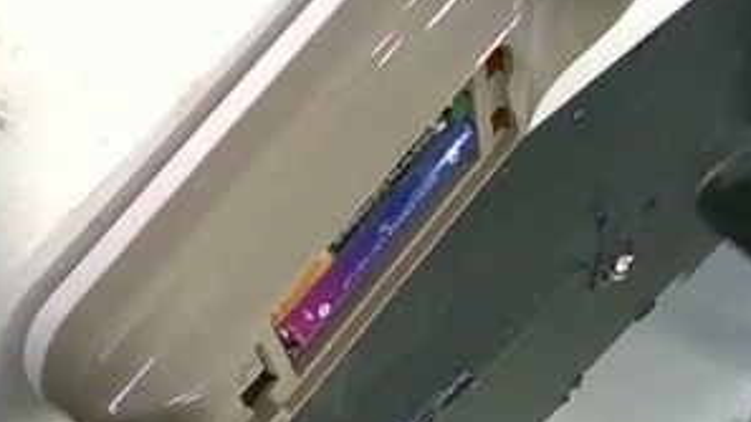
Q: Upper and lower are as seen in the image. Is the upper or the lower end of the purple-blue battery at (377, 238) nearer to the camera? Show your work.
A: Ends: upper (471, 124); lower (288, 346)
Axis, lower to upper (right, down, forward): [0.59, -0.71, 0.39]
Result: Lower.
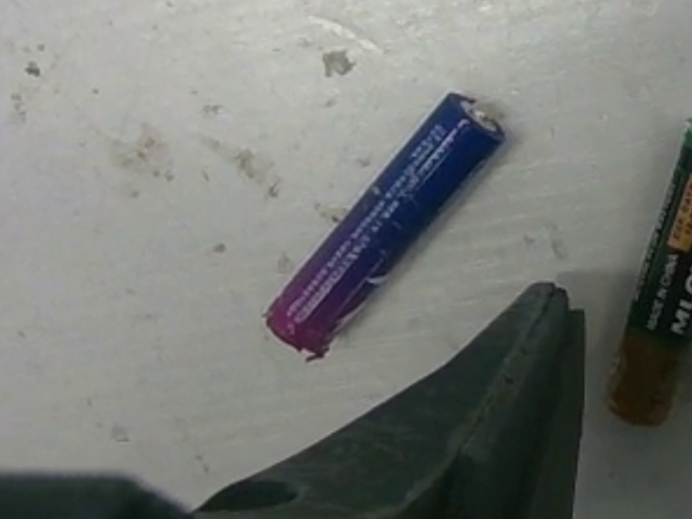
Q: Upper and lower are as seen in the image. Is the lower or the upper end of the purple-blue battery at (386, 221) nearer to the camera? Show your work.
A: Ends: upper (485, 109); lower (282, 340)
Axis, lower to upper (right, down, forward): [0.59, -0.71, -0.38]
Result: Upper.
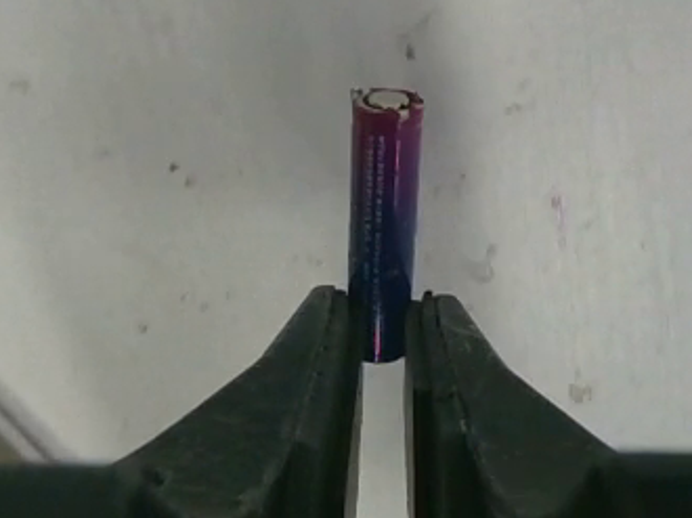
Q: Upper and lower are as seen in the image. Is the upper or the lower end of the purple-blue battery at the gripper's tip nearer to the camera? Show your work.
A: Ends: upper (387, 89); lower (382, 361)
Axis, lower to upper (right, down, forward): [0.00, -0.90, -0.43]
Result: Upper.
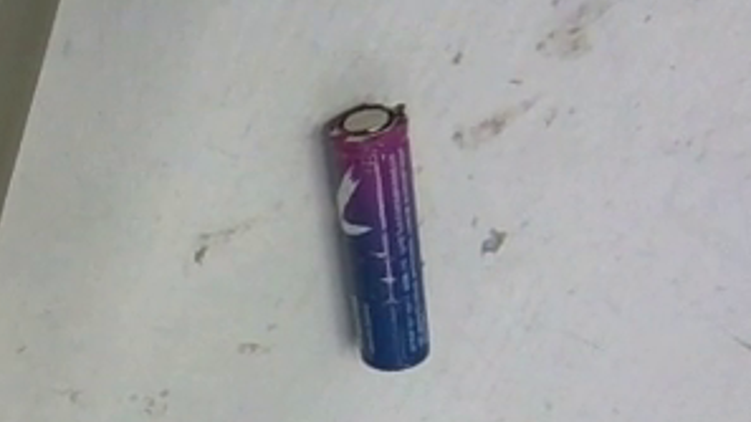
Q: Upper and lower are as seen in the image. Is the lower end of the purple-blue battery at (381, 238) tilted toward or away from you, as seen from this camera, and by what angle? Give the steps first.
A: Ends: lower (398, 370); upper (363, 105)
Axis, upper to lower (right, down, forward): [0.13, 0.84, 0.52]
Result: Away by 33 degrees.
